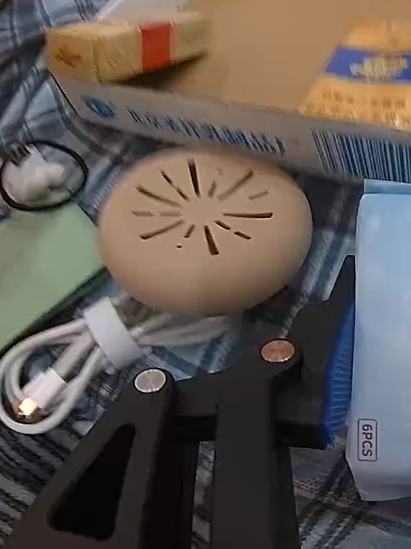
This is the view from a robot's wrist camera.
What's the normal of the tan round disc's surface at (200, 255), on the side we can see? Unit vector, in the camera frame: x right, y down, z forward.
[-0.11, -0.64, -0.76]
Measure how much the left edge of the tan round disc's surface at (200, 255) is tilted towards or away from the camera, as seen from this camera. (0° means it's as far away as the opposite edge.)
away from the camera by 9°
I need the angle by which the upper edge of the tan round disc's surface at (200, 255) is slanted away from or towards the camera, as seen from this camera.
away from the camera by 42°
